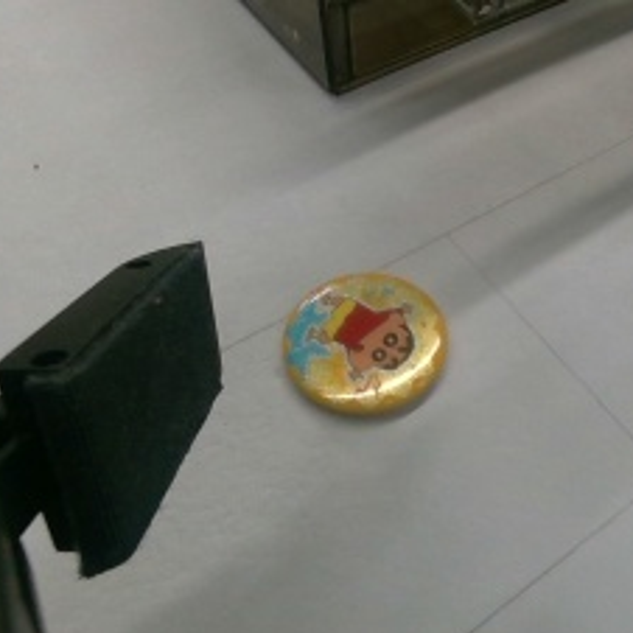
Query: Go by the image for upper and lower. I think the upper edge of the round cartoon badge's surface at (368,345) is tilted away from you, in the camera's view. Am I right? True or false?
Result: True
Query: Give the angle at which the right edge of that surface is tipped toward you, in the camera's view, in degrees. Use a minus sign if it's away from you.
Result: 3
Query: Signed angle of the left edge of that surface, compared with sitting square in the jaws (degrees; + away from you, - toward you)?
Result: -1
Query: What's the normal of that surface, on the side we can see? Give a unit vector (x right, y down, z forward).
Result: (-0.12, -0.55, -0.83)
